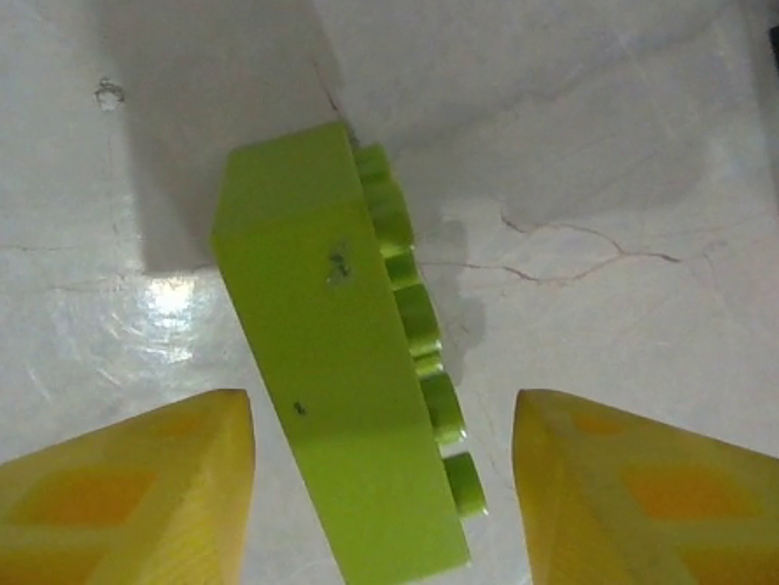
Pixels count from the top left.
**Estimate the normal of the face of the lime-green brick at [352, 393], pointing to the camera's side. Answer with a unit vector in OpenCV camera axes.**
x=0.14, y=0.50, z=-0.86

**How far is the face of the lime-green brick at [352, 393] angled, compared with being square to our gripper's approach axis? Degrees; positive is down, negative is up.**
-6

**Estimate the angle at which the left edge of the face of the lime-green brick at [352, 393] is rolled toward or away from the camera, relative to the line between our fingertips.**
7° toward

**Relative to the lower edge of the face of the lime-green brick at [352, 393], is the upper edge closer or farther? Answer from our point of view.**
Closer

